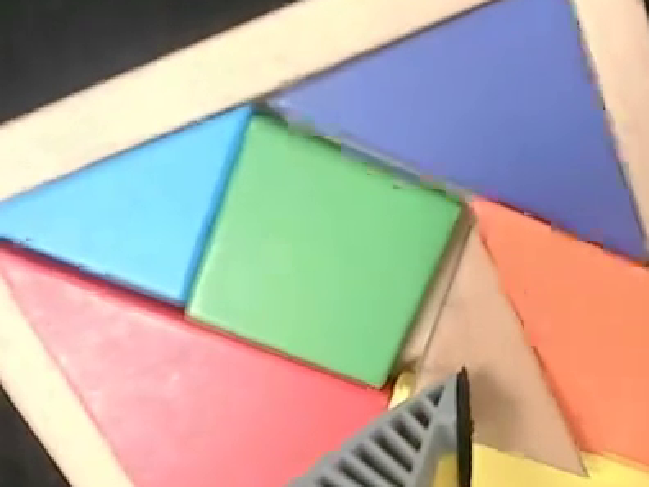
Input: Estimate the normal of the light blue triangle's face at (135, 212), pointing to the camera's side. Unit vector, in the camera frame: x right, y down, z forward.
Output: [-0.15, 0.23, -0.96]
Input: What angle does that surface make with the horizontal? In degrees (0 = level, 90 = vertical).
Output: 1°
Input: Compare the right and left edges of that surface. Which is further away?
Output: the left edge
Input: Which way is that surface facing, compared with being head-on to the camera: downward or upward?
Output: downward
